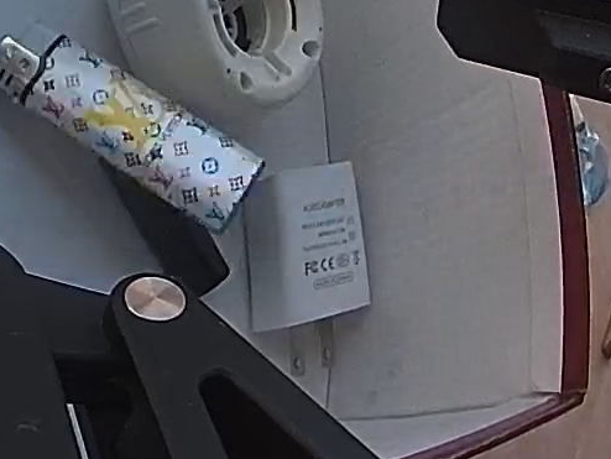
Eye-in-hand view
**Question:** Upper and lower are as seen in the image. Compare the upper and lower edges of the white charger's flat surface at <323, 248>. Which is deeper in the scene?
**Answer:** upper

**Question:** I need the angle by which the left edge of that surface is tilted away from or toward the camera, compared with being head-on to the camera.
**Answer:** toward by 37 deg

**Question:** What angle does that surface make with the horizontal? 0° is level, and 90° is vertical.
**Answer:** 4 deg

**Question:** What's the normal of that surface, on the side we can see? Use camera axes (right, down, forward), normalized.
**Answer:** [0.58, -0.19, -0.79]

